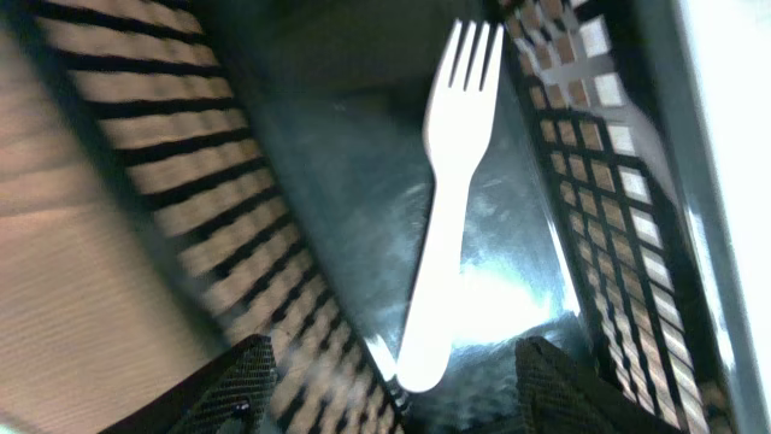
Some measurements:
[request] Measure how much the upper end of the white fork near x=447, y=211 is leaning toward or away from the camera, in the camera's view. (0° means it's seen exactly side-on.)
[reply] Toward the camera by 18°
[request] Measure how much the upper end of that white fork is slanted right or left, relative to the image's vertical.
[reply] Right by 8°
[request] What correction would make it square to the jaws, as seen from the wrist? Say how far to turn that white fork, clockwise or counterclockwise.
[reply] Turn it counterclockwise by 4°
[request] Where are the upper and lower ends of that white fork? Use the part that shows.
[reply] x=472, y=22 and x=422, y=393
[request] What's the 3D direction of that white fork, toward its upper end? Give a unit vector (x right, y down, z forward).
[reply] (0.08, -0.95, -0.29)
